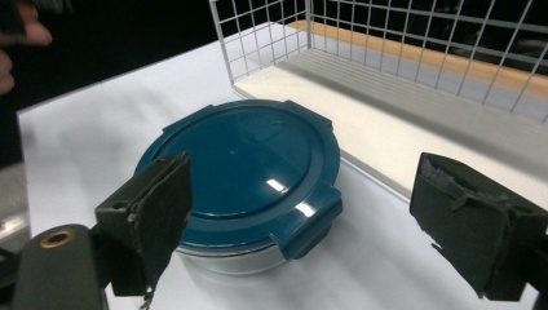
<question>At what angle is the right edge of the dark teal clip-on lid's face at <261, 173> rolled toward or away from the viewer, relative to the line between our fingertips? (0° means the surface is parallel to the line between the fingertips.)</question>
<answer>7 deg toward</answer>
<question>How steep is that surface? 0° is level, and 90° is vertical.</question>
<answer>2 deg</answer>
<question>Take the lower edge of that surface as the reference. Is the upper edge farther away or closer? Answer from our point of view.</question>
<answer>farther away</answer>
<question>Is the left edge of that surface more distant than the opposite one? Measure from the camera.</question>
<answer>yep</answer>
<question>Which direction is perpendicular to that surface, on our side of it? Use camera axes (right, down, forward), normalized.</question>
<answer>[-0.12, -0.72, -0.68]</answer>
